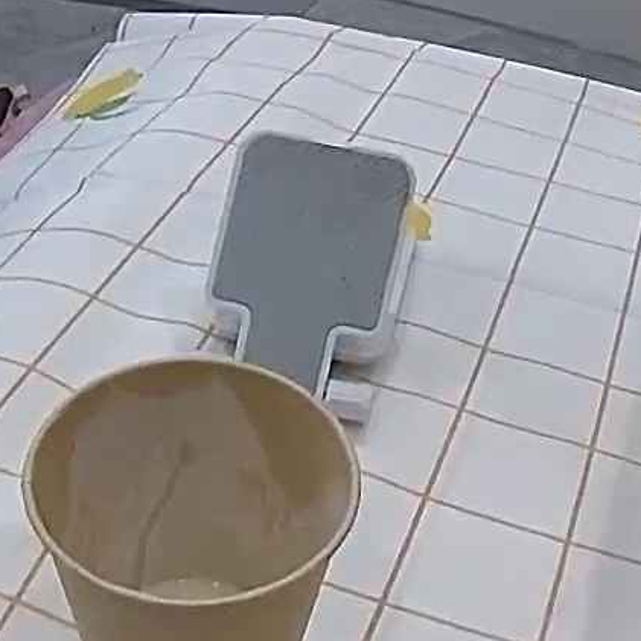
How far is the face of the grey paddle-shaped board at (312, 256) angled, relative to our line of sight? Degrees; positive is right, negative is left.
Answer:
-2
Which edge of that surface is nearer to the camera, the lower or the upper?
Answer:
the lower edge
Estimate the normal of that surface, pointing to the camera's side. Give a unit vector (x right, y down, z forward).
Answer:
x=-0.03, y=-0.09, z=-0.99
